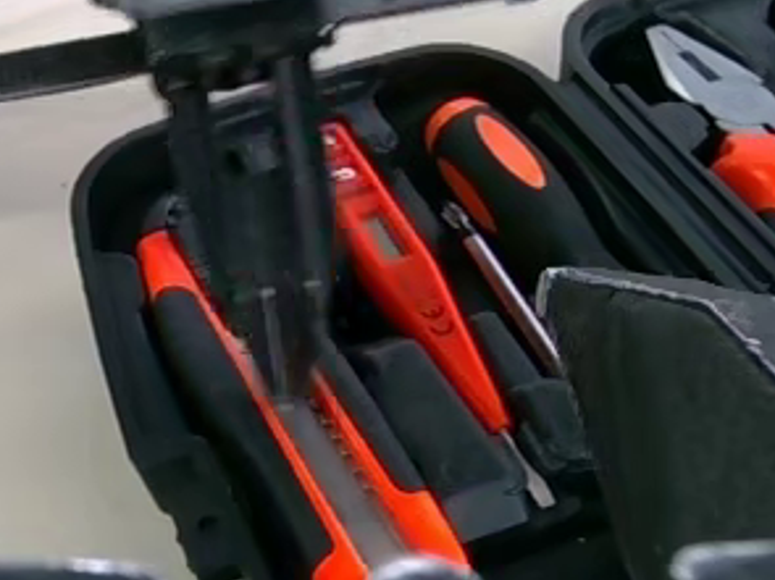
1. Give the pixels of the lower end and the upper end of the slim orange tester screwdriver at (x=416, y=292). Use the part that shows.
(x=518, y=461) and (x=319, y=130)
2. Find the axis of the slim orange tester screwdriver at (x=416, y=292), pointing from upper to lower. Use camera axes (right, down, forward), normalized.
(0.41, 0.73, -0.55)
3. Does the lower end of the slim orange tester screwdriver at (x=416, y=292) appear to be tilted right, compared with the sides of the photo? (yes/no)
yes
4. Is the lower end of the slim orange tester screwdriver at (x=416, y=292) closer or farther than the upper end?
closer
